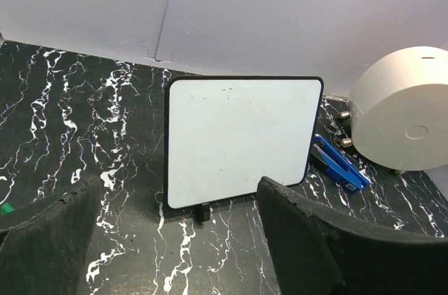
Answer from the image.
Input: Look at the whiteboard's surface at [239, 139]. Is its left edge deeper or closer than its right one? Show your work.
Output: Normal (right, down, forward): [0.52, 0.32, -0.79]
Result: Closer.
